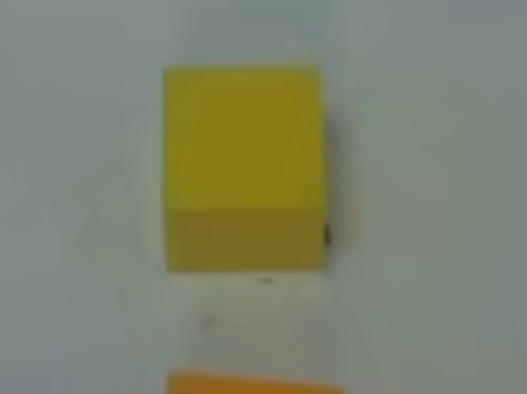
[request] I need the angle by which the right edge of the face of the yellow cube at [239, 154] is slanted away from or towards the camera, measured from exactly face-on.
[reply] 2° away
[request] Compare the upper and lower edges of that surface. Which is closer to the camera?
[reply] lower
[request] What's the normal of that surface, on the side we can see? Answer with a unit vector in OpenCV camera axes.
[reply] (0.04, -0.43, -0.90)
